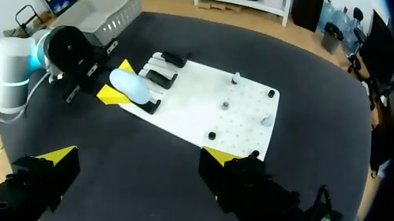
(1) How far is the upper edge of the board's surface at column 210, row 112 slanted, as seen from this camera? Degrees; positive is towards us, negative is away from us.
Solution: -27
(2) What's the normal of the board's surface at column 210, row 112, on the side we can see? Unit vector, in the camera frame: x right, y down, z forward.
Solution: (-0.02, -0.46, -0.89)
